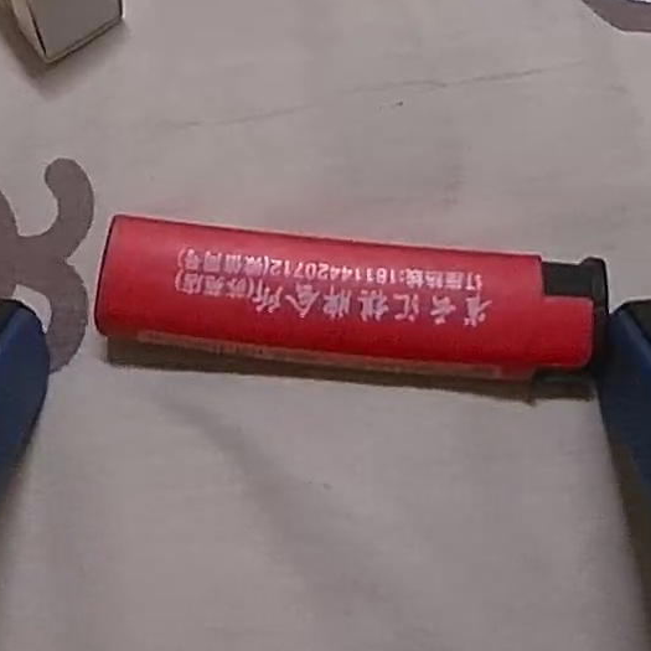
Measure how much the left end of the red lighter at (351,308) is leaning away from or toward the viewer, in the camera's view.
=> 5 degrees toward the viewer.
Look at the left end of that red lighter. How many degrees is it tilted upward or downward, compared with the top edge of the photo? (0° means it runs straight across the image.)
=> 7 degrees upward.
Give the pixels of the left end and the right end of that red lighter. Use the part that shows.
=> (98,271) and (605,331)
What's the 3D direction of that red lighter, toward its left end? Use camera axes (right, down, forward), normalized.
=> [-0.99, -0.12, -0.05]
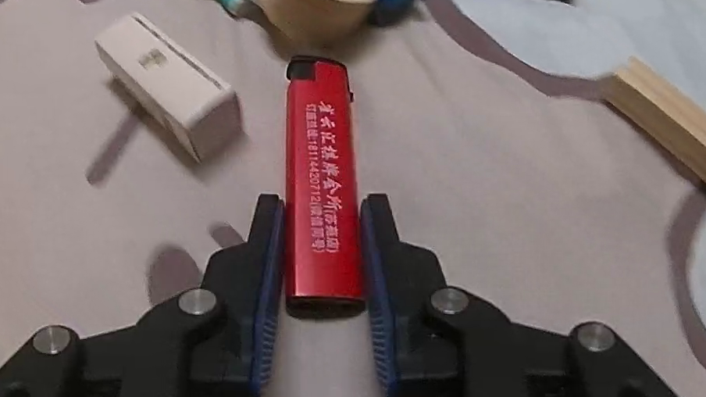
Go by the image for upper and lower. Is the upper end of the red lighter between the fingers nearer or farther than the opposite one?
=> Farther.
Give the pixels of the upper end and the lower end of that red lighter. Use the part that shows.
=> (317,56) and (325,315)
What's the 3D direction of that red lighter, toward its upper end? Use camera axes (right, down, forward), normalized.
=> [-0.06, -0.88, 0.47]
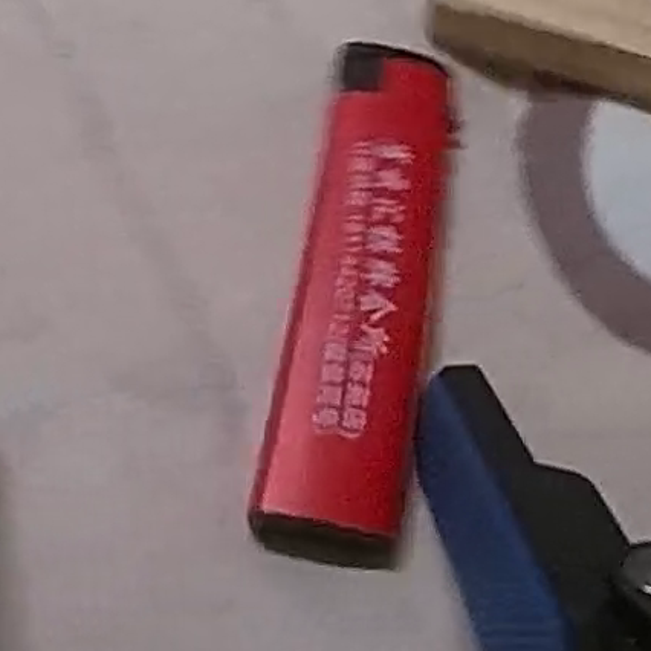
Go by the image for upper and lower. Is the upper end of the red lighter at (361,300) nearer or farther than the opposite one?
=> Farther.
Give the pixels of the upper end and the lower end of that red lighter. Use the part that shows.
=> (399,47) and (311,551)
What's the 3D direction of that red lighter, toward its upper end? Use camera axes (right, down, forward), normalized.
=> [0.17, -0.89, 0.42]
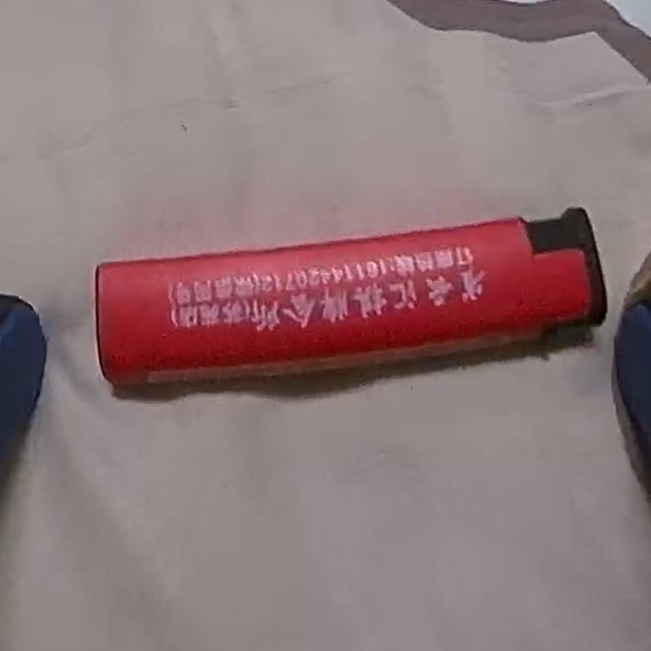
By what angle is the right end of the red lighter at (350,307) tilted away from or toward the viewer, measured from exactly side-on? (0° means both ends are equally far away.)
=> 5 degrees away from the viewer.
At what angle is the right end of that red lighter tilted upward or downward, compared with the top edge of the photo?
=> 7 degrees upward.
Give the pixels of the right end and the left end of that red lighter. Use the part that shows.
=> (603,265) and (95,331)
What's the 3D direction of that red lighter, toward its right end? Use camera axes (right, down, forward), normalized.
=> [0.99, -0.13, 0.05]
